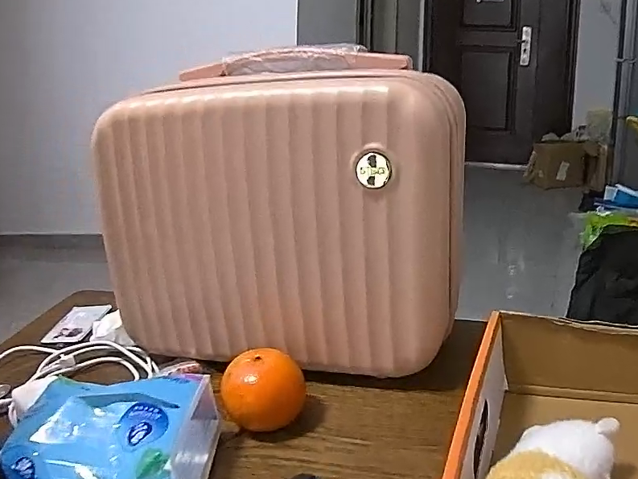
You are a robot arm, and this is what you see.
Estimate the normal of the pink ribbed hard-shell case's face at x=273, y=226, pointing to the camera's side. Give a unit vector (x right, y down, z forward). [-0.33, 0.31, -0.89]
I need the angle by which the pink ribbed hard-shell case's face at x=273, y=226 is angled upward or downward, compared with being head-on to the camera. 19 degrees down
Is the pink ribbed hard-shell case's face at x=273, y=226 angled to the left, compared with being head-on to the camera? Yes
